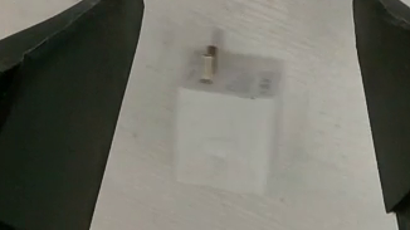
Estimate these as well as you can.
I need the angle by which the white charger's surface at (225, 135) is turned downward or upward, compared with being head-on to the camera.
Down by 31 deg
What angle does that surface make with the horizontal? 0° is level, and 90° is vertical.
0 deg
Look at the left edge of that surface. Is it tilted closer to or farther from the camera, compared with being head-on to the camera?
Farther
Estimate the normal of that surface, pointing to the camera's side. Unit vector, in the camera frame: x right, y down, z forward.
[-0.23, 0.47, -0.85]
